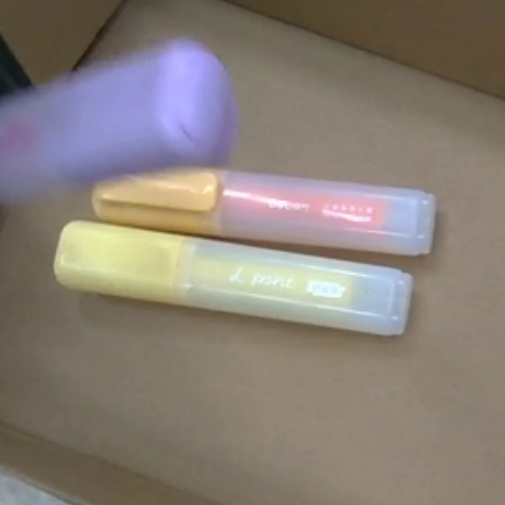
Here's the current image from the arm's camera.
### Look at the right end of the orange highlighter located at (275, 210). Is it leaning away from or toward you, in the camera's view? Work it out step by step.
Ends: right (434, 225); left (92, 192)
Axis, left to right (right, down, forward): (0.94, 0.06, -0.33)
Result: Toward me

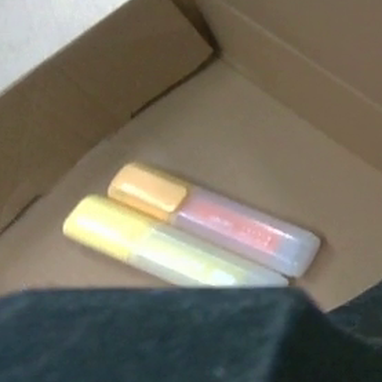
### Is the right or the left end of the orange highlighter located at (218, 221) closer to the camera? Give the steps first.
Ends: left (115, 175); right (311, 262)
Axis, right to left (right, down, forward): (-0.76, -0.40, 0.51)
Result: The right end

